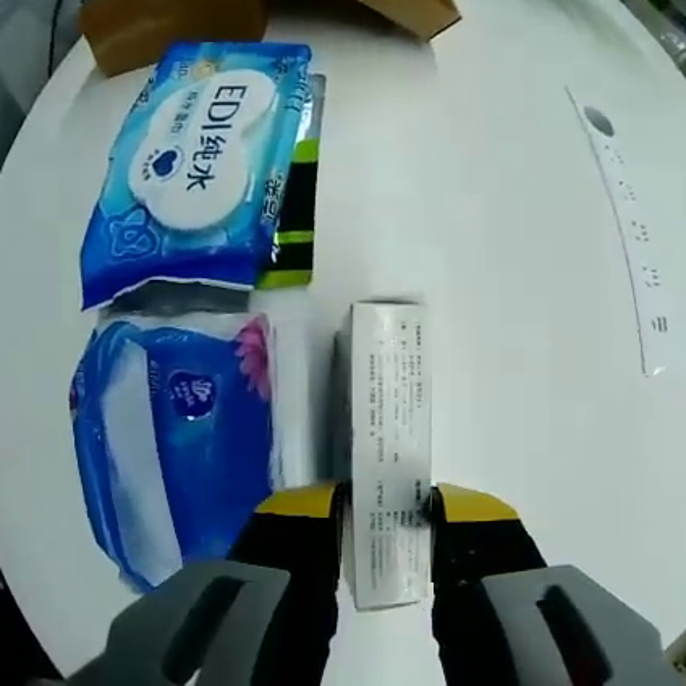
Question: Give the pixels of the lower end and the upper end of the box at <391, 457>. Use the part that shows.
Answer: <391, 609> and <389, 302>

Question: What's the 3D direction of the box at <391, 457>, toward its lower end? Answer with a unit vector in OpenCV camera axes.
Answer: (-0.01, 0.99, -0.17)

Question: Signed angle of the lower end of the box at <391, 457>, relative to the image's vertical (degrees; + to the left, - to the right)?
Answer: 0

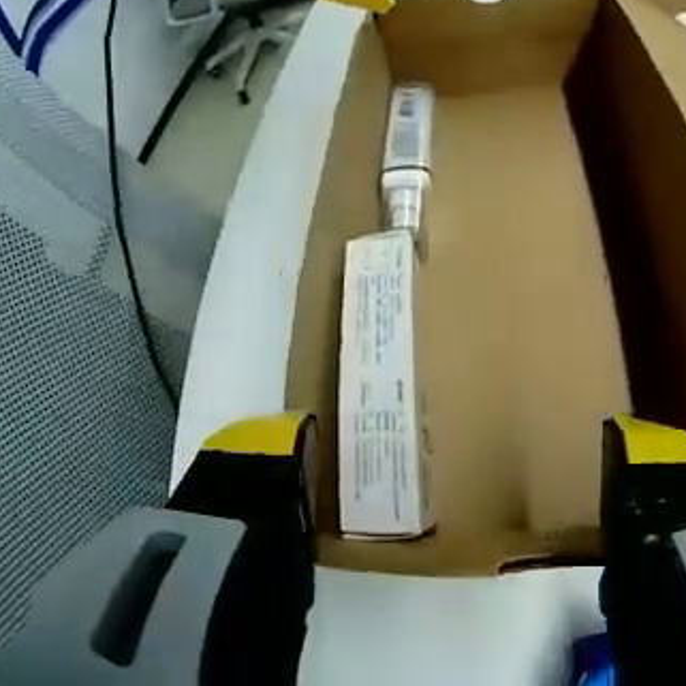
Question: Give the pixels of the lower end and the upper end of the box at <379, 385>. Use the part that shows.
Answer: <387, 537> and <377, 230>

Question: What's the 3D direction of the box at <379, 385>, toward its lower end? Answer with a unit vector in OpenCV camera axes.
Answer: (-0.03, 0.94, -0.33)

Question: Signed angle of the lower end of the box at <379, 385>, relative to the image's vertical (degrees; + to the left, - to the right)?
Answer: -2

